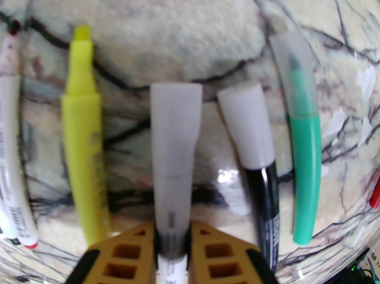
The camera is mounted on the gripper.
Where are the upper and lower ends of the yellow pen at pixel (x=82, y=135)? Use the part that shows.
(x=84, y=25) and (x=101, y=244)

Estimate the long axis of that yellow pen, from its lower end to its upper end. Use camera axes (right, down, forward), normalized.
(0.07, -0.95, -0.29)

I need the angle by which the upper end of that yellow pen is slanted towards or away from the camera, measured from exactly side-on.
21 degrees towards the camera

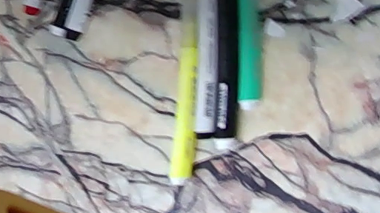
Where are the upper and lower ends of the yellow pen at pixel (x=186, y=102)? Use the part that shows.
(x=188, y=19) and (x=179, y=184)

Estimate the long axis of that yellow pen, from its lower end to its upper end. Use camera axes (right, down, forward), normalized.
(0.01, -1.00, 0.03)

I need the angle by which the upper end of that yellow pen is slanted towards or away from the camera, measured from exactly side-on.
2 degrees away from the camera

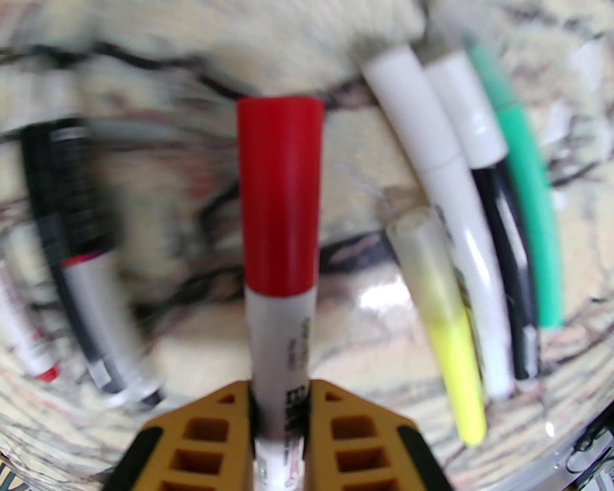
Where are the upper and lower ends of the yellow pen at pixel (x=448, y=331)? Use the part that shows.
(x=405, y=214) and (x=474, y=446)

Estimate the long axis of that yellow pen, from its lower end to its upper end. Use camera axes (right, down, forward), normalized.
(-0.47, -0.84, -0.27)

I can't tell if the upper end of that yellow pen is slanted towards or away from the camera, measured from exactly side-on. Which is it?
towards the camera

